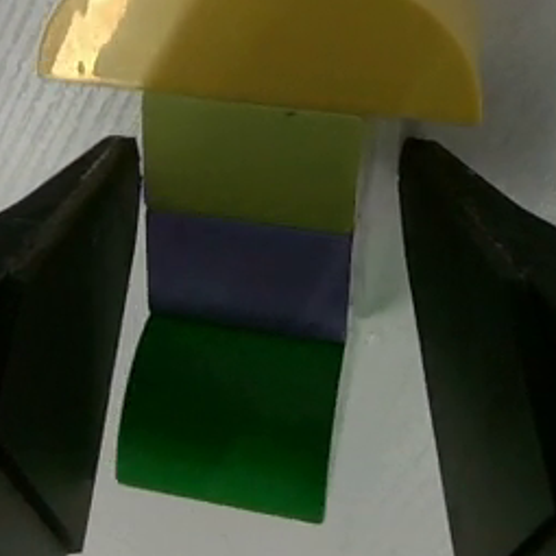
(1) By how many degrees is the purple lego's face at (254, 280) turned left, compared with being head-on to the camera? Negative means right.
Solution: 11
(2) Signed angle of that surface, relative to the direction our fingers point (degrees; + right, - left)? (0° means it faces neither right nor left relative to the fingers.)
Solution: -9
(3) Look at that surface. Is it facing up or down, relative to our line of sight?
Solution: down
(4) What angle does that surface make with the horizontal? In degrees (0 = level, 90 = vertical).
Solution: 4 degrees
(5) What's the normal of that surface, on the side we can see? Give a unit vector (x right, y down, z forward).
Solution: [-0.14, 0.53, -0.84]
